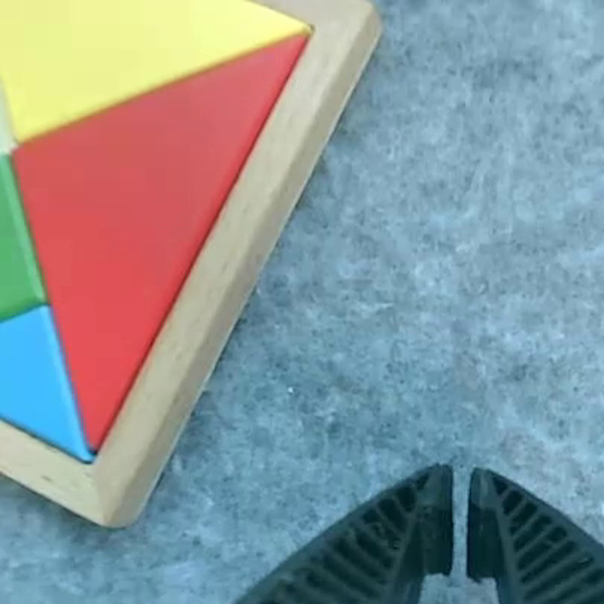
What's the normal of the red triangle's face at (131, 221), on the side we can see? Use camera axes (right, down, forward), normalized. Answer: (-0.32, -0.21, -0.93)
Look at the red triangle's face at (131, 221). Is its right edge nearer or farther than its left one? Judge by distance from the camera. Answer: nearer
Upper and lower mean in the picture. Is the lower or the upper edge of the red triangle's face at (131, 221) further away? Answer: upper
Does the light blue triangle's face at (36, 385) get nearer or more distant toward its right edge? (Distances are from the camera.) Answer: nearer
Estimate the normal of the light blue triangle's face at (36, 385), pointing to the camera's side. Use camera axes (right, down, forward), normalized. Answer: (-0.34, -0.20, -0.92)
